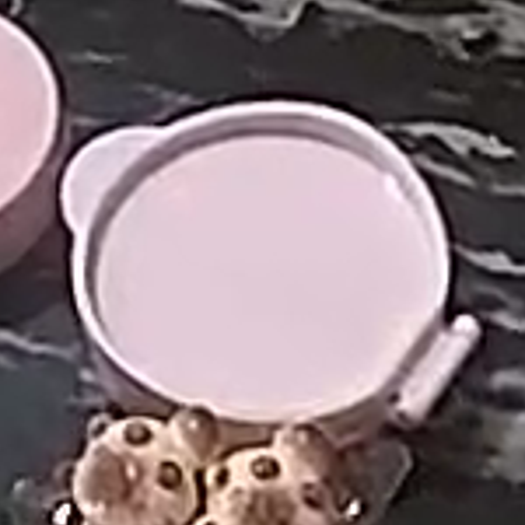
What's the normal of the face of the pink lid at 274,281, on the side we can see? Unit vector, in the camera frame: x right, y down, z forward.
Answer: [-0.04, -0.57, -0.82]
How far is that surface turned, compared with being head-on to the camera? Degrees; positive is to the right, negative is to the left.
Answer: -3
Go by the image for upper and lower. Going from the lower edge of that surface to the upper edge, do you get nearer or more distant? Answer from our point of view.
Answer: more distant
